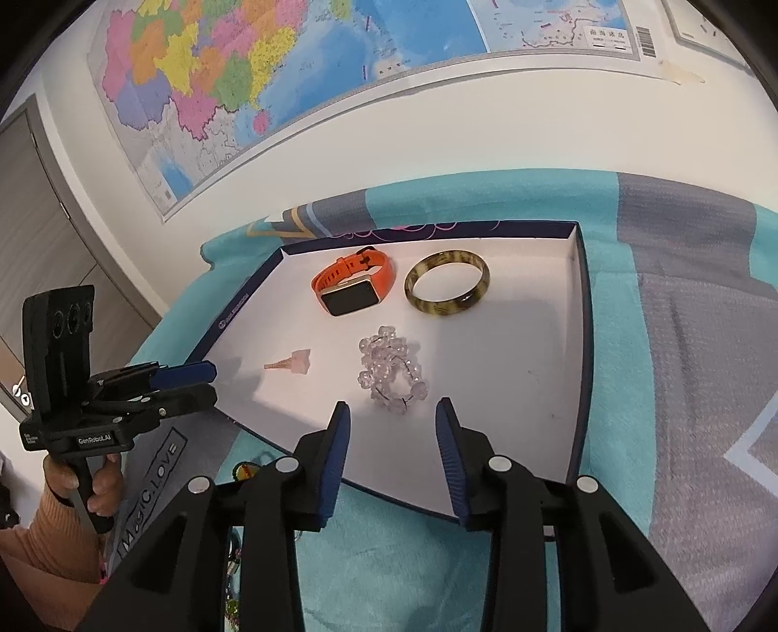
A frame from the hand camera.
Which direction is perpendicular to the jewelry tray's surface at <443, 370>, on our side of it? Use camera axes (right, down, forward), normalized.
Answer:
x=-0.35, y=-0.67, z=-0.65
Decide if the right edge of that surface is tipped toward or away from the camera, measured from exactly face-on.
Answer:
toward
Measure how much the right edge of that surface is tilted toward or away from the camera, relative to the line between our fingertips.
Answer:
20° toward
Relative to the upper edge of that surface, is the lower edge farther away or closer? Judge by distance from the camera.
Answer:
closer
